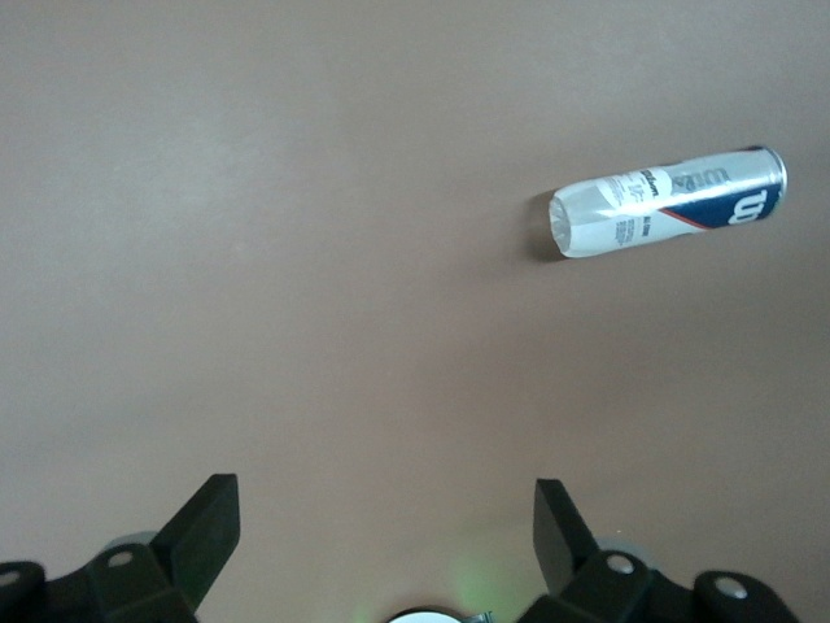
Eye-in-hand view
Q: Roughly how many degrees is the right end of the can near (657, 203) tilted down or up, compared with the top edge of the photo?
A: up by 12 degrees
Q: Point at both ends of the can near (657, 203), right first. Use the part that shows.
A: (786, 175) and (551, 226)
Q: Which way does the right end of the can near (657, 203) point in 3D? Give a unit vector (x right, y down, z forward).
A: [0.98, -0.21, 0.00]
